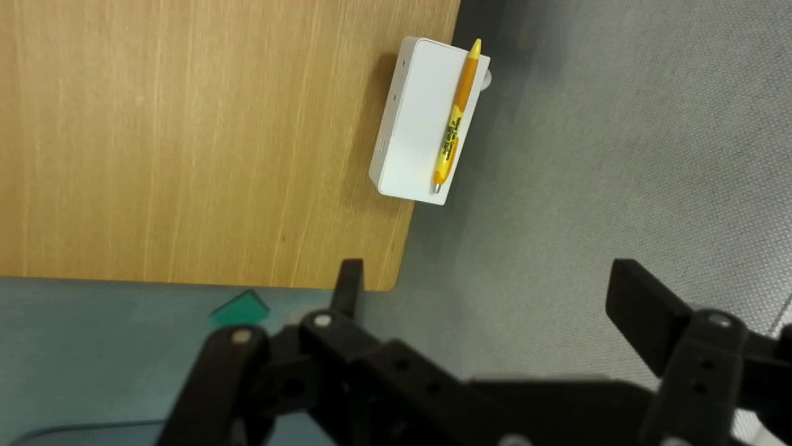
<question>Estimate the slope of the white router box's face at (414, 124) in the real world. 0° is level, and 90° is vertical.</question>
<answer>3 deg</answer>
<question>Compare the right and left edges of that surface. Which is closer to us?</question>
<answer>left</answer>
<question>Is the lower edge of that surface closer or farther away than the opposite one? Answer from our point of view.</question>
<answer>farther away</answer>
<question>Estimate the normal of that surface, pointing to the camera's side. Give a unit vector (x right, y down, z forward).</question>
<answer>[0.33, 0.39, -0.86]</answer>
